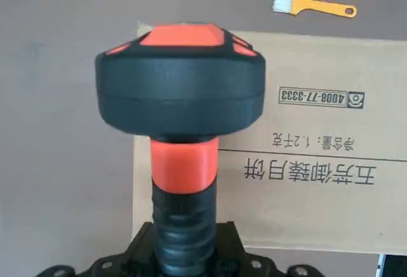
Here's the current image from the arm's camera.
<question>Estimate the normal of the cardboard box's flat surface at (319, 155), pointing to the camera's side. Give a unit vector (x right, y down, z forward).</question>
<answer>x=-0.03, y=0.04, z=-1.00</answer>
